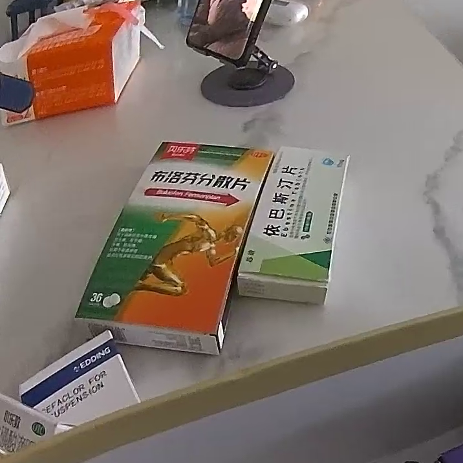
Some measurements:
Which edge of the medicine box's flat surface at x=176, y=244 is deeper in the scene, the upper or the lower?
Upper.
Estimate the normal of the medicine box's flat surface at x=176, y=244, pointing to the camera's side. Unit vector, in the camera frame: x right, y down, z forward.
[-0.06, -0.70, -0.71]
